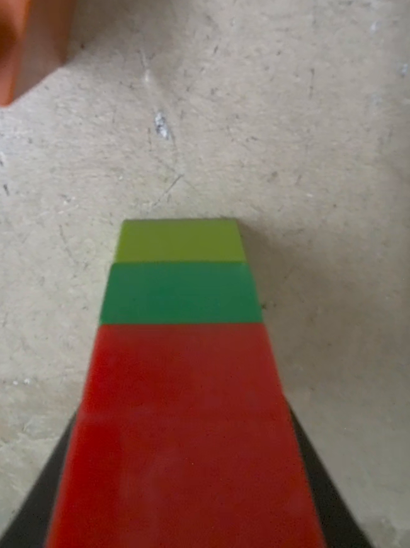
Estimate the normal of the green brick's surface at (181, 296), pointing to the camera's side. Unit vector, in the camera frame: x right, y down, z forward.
[0.05, -0.80, -0.60]
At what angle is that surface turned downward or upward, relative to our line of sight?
50 degrees upward.
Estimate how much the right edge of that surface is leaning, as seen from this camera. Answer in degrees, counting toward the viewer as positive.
-2
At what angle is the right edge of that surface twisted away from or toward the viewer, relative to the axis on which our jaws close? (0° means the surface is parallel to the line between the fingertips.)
1 degree away from the viewer.
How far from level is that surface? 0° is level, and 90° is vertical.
87 degrees.
